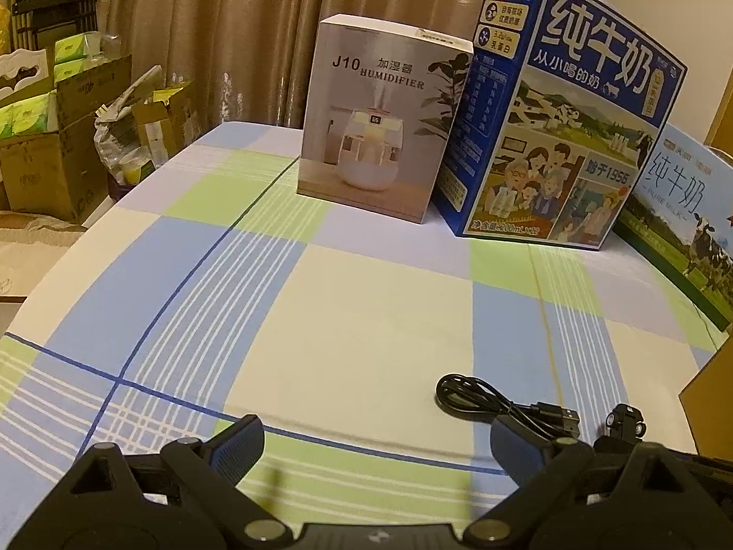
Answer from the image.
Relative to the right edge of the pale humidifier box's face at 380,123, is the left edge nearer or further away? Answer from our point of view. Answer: Further away
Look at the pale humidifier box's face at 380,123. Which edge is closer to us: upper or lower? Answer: Upper
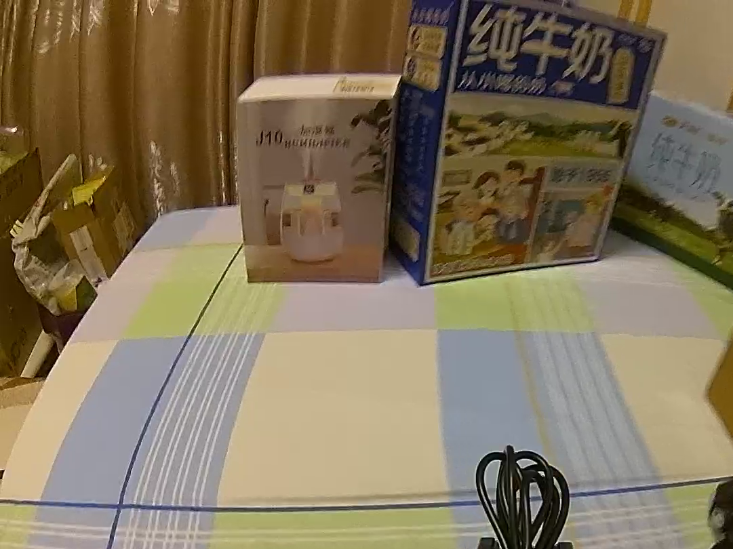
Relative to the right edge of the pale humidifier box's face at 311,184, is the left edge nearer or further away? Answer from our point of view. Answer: Further away
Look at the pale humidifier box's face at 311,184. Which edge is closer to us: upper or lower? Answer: Upper
